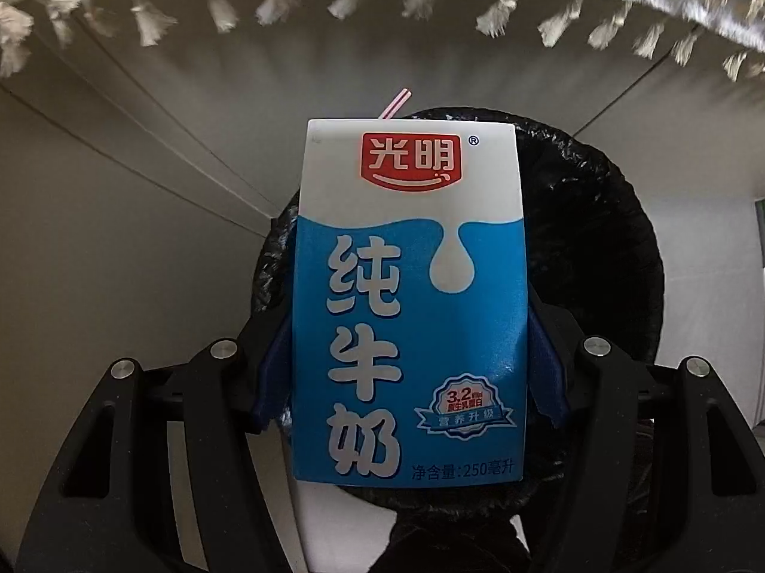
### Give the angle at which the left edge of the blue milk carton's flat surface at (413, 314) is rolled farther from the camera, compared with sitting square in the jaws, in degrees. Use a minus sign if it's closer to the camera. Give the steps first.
Normal (right, down, forward): (-0.07, -0.07, -1.00)
Line between the fingertips: (1.00, 0.01, -0.05)
Result: 1

